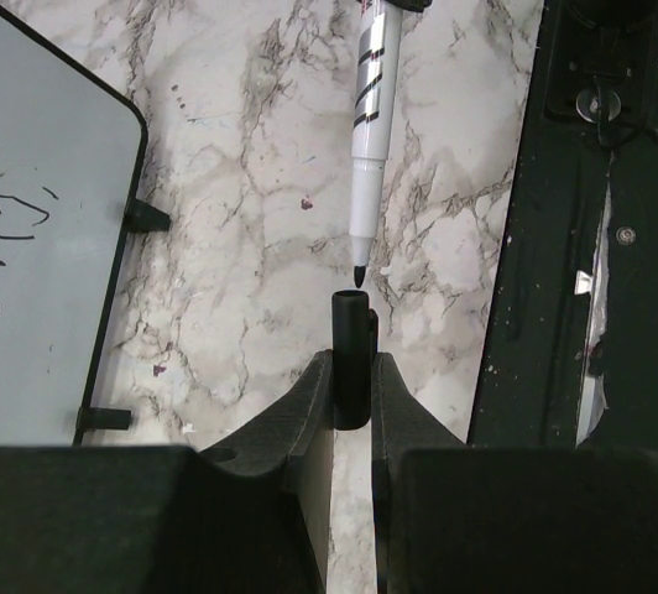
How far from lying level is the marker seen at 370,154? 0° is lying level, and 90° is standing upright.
32°

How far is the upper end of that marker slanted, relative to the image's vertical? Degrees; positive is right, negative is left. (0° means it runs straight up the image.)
5

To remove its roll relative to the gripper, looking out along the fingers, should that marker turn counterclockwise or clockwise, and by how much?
turn it counterclockwise by 6°

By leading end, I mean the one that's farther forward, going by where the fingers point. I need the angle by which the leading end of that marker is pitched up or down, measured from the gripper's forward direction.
up by 58°

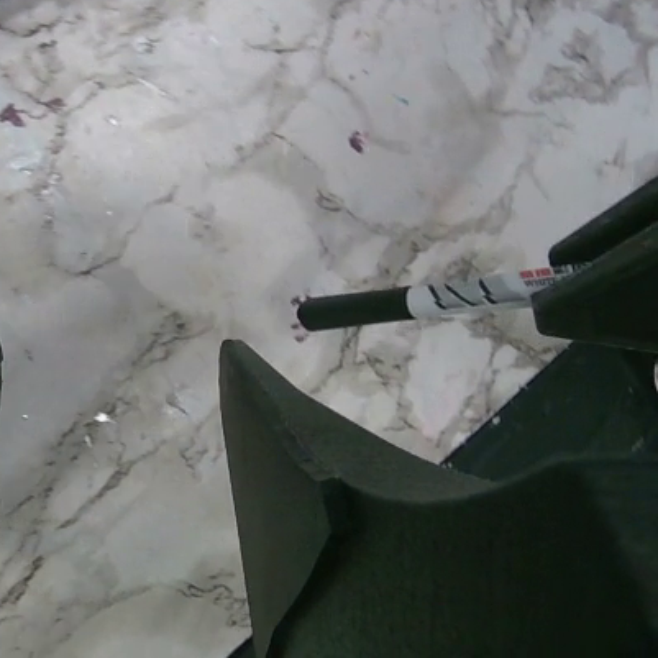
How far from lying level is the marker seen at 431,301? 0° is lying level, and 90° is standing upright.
75°

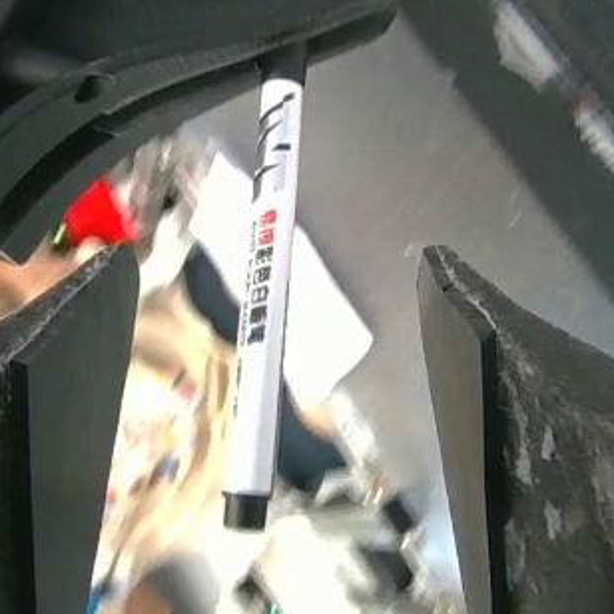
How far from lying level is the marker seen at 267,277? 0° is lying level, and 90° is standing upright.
35°

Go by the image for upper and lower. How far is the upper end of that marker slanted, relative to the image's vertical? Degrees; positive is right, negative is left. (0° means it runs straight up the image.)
5

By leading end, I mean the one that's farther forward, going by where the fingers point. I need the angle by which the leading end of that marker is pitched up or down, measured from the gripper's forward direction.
up by 20°

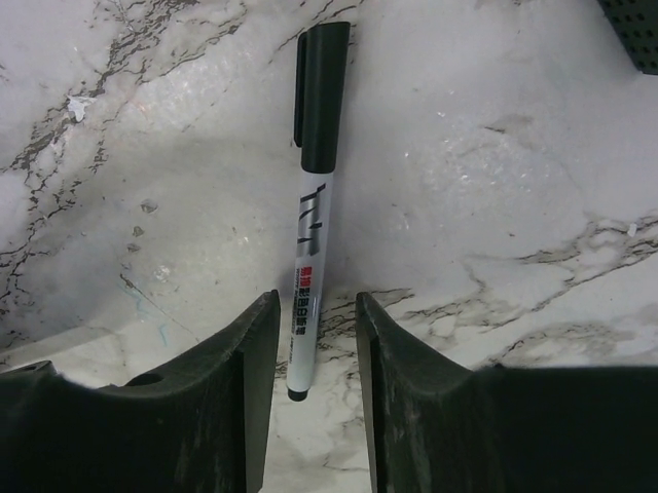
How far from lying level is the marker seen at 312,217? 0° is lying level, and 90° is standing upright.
0°

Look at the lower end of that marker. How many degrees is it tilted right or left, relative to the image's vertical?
left by 3°

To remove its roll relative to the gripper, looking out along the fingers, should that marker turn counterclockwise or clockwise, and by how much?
turn it counterclockwise by 6°

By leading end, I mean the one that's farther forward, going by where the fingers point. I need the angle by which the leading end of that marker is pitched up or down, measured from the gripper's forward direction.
up by 67°

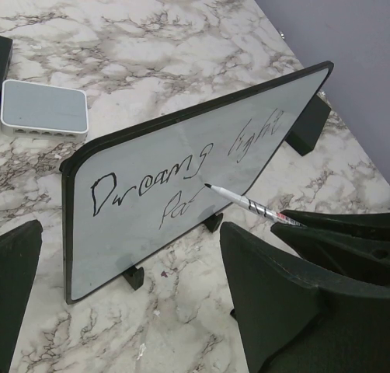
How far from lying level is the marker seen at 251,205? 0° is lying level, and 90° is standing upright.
23°

